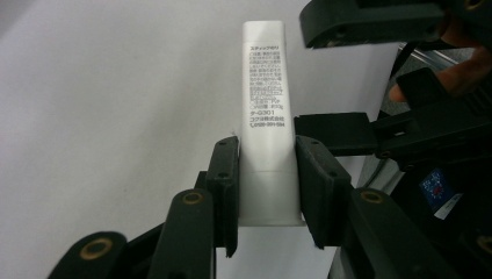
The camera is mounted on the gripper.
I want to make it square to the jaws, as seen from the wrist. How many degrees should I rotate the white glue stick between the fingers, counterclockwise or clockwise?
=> Turn it clockwise by 2°.
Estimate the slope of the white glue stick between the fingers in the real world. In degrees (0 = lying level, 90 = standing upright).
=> 4°.
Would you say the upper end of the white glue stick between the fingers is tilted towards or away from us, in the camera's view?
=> Away from us.
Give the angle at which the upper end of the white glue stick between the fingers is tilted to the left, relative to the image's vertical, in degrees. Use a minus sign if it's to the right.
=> 3
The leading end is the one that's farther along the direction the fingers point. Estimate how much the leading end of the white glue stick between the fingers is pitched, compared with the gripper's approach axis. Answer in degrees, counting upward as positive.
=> 55
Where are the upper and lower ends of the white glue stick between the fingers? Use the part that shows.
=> (x=261, y=21) and (x=273, y=226)
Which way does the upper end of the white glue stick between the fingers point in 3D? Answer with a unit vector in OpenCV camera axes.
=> x=-0.03, y=-0.95, z=0.31
